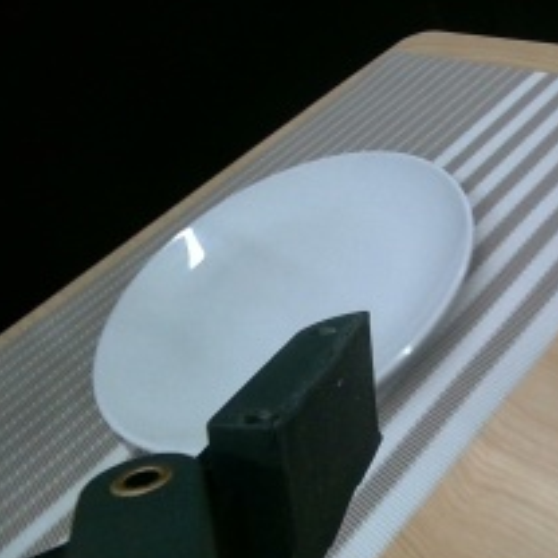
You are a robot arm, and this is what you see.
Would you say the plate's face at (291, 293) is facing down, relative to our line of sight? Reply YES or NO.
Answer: NO
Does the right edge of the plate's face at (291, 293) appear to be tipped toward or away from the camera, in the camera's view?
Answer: toward
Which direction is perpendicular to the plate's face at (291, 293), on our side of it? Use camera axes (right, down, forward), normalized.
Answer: x=-0.50, y=-0.67, z=-0.55
